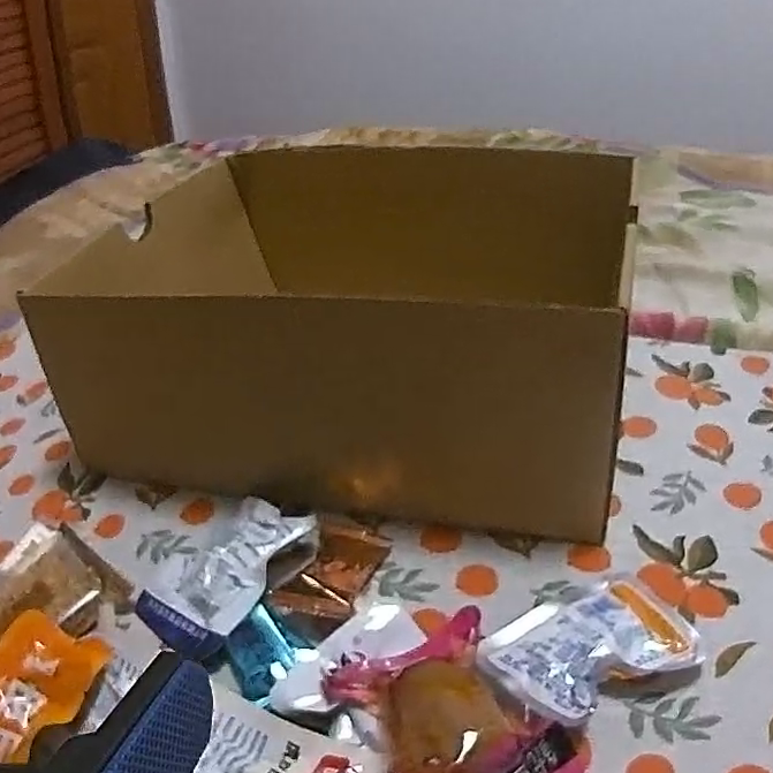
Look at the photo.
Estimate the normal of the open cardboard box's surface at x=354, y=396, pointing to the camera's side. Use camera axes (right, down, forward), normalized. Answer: [-0.29, 0.57, -0.77]
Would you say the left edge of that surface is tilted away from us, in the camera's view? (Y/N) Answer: Y
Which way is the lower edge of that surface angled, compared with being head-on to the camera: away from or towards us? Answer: Away from us.
